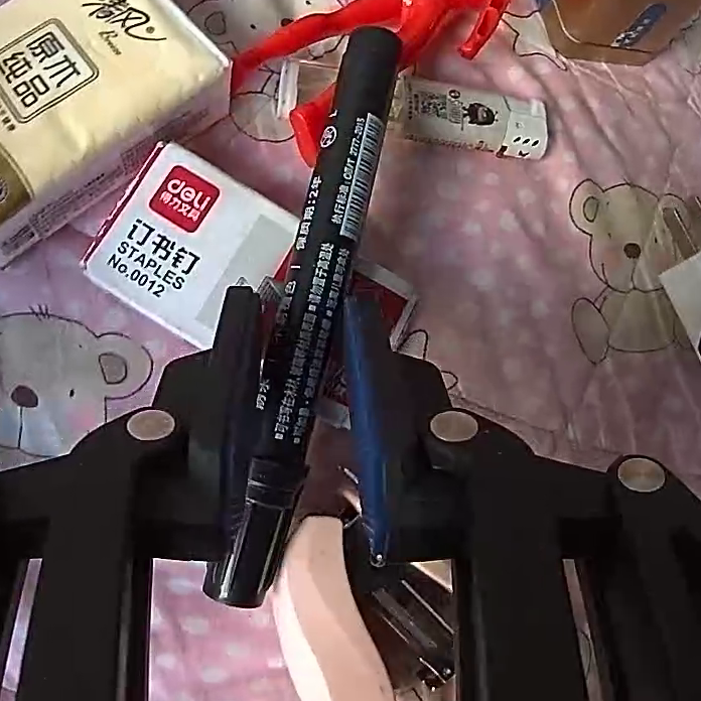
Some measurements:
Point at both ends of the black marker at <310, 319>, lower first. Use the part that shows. <239, 607> and <374, 26>
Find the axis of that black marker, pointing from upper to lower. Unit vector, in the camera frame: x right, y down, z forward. [-0.21, 0.98, -0.07]
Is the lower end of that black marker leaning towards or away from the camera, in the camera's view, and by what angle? towards by 8 degrees
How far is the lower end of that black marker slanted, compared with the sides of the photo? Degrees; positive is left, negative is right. 13
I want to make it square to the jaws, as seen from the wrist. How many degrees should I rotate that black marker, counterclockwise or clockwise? turn it counterclockwise by 16 degrees
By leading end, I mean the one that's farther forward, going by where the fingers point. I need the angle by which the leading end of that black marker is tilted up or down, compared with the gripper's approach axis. up by 53 degrees
